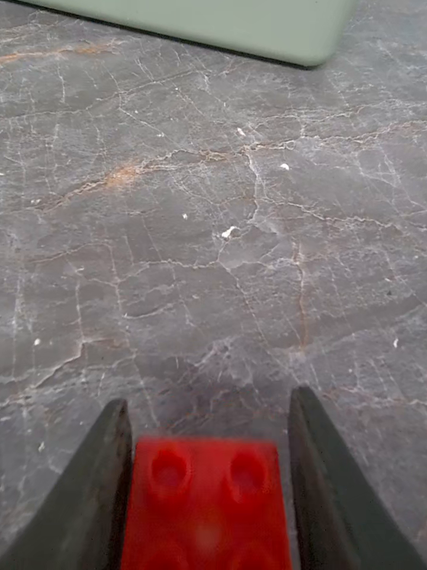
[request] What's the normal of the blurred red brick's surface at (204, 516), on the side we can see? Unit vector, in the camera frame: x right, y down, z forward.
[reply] x=0.05, y=-0.59, z=-0.81
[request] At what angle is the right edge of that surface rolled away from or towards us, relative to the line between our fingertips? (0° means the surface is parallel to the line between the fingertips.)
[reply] 2° away
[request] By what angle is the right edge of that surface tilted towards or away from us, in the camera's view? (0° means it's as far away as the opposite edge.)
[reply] 2° away
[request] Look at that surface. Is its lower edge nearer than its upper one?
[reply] yes
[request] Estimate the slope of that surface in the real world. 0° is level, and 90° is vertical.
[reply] 8°
